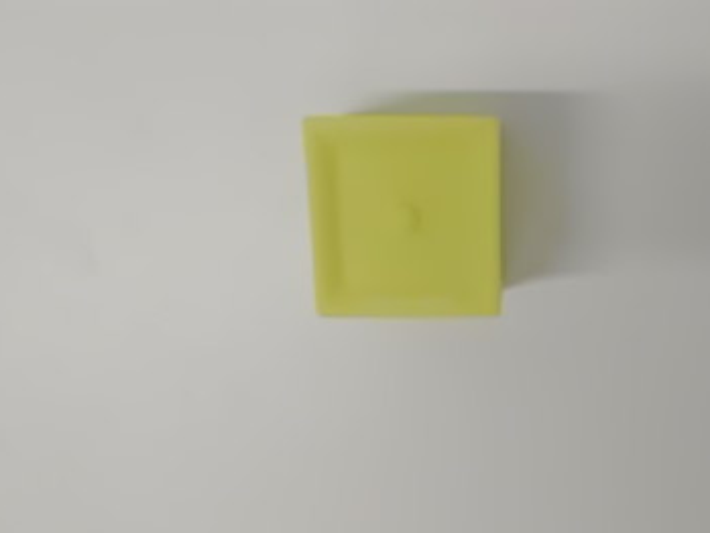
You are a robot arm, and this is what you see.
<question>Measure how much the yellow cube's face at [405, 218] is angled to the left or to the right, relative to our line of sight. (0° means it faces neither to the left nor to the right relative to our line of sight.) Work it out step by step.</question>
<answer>Normal (right, down, forward): x=-0.08, y=0.12, z=-0.99
Result: Left by 2°.</answer>
